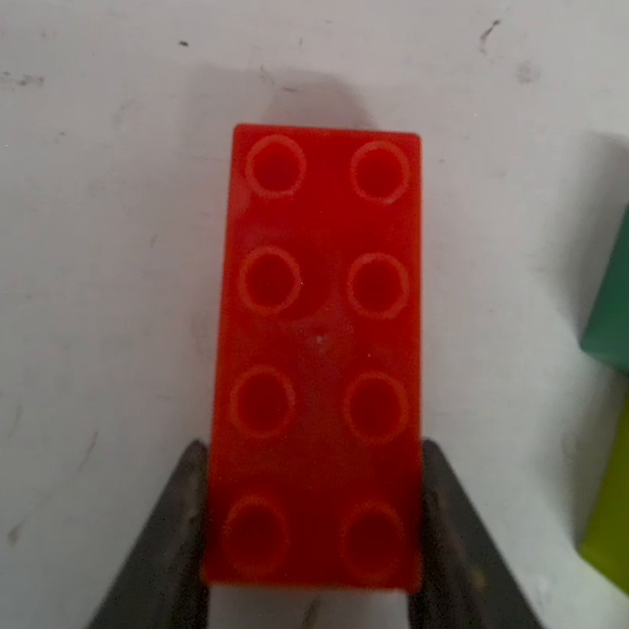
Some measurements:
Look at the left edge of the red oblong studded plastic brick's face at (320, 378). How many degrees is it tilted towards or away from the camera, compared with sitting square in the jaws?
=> towards the camera by 2°
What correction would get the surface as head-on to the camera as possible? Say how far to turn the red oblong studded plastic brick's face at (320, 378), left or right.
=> turn it left by 3°
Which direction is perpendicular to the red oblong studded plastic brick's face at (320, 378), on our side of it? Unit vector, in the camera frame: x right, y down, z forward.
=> [0.04, 0.06, -1.00]
